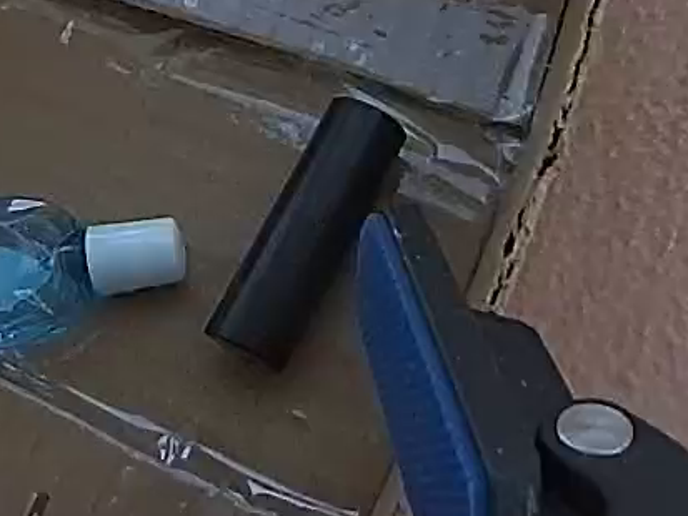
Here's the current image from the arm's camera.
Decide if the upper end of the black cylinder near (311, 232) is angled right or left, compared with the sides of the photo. Right
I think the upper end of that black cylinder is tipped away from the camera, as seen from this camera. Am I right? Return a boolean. True
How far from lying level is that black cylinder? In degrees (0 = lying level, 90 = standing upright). 2 degrees
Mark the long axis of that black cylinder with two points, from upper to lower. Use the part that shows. (380, 108) and (239, 353)
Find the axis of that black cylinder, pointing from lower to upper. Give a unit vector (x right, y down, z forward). [0.47, -0.86, 0.19]
